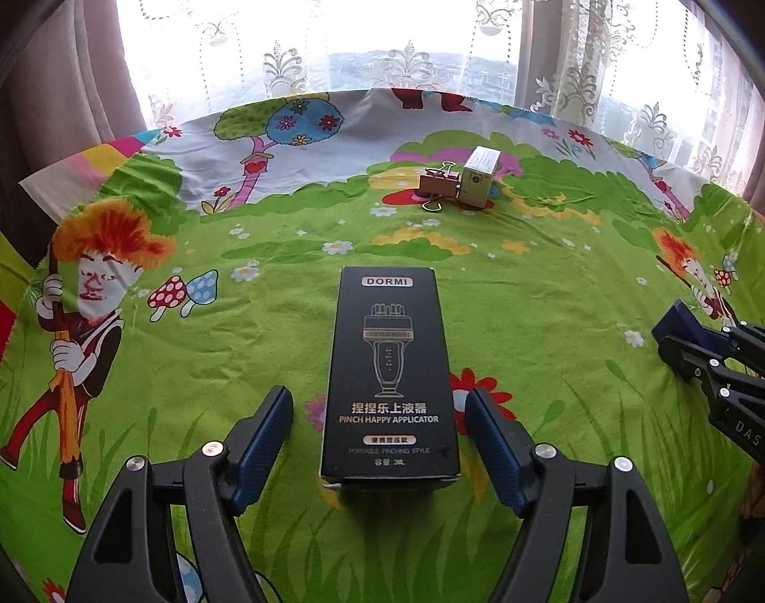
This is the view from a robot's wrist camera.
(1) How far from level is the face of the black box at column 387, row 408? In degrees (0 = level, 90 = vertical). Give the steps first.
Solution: Normal (right, down, forward): (0.00, -0.59, -0.81)
Up: (-0.02, -0.66, -0.75)
Result: 5°
